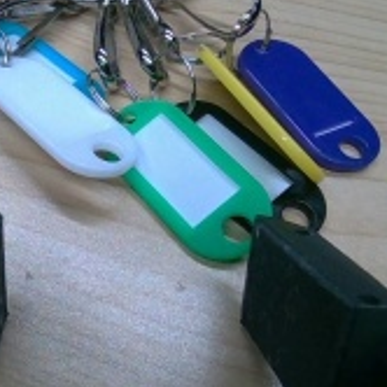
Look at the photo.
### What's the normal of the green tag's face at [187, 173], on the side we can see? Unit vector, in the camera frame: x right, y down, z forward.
(0.00, -0.40, -0.92)

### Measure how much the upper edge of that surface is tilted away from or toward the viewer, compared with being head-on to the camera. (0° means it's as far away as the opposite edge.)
away from the viewer by 26°

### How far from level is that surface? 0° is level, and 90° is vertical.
15°

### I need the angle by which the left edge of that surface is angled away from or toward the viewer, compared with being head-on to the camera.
away from the viewer by 1°

